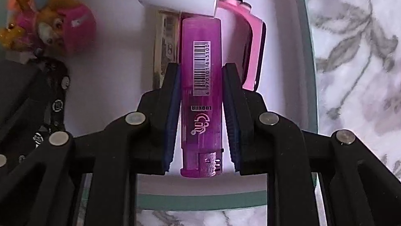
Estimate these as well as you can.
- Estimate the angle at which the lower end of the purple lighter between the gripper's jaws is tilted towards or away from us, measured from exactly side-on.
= 4 deg away
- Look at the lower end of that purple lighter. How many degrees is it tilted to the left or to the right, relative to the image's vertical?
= 1 deg right
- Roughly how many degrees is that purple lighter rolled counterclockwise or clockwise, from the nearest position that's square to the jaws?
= 1 deg CCW
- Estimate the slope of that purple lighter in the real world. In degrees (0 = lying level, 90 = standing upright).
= 4 deg
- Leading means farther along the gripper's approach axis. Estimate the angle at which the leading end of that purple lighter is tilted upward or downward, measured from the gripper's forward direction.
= 57 deg up
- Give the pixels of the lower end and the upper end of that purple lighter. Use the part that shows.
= x=202, y=177 and x=200, y=16
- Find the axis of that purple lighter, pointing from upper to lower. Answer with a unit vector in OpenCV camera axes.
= (0.01, 0.99, 0.12)
